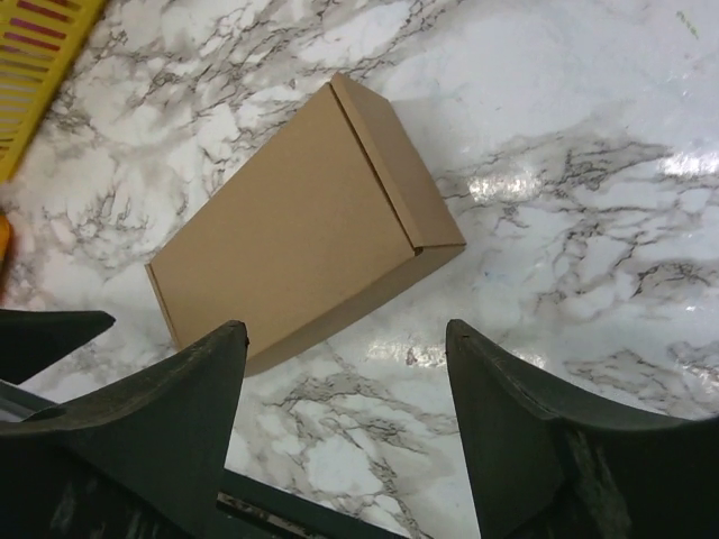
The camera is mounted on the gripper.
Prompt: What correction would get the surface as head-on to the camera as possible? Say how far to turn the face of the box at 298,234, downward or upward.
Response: 0°

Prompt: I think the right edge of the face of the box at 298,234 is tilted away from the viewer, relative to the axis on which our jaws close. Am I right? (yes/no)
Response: no

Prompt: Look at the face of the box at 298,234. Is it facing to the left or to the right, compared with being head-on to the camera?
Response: to the left

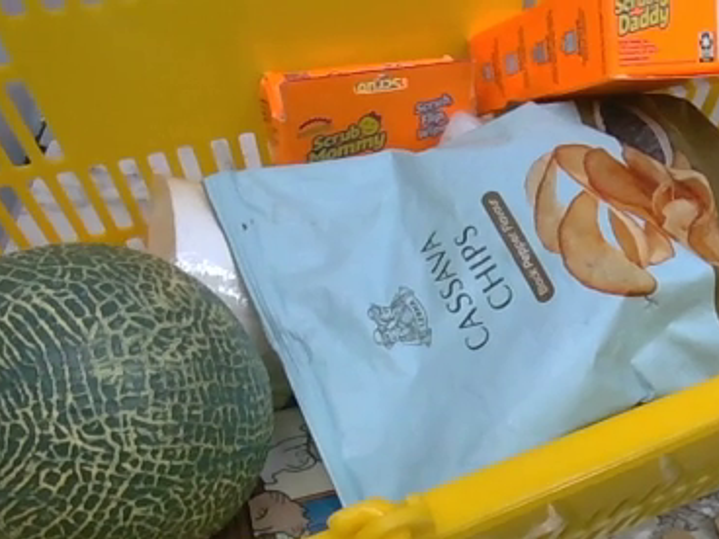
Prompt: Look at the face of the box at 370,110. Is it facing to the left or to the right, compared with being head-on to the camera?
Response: to the right

